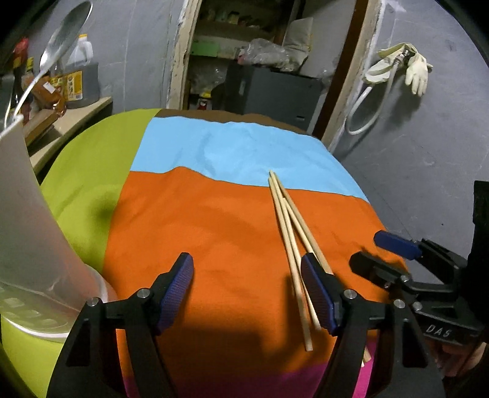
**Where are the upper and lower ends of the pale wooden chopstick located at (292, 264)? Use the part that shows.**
(270, 177) and (309, 351)

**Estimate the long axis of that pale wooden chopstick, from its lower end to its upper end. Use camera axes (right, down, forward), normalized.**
(-0.08, -0.71, 0.70)

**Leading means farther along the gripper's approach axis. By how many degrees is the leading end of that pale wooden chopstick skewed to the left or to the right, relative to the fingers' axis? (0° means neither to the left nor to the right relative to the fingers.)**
5° left

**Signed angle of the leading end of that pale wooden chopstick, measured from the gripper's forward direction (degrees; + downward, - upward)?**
-33

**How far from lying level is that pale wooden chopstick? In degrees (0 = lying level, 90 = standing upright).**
0°

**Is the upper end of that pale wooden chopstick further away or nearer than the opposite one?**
further away

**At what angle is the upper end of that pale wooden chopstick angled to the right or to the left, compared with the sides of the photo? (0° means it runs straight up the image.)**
13° left

